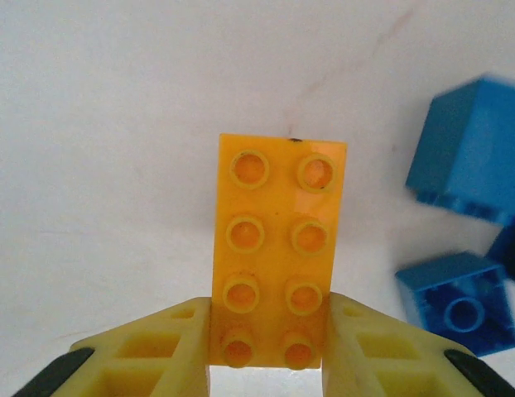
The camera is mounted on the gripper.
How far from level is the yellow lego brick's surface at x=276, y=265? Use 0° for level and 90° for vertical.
2 deg
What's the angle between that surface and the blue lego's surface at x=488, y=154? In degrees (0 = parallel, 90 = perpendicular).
3 deg
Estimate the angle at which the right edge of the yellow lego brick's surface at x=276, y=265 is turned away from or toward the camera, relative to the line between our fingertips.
0 deg
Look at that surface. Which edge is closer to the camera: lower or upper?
upper
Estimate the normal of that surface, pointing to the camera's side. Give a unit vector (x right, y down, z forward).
(-0.03, 0.14, -0.99)
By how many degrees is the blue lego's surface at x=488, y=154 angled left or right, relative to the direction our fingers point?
left by 3 deg
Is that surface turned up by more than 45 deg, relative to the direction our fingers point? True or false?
false
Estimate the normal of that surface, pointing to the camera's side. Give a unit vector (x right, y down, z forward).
(-0.07, 0.10, -0.99)
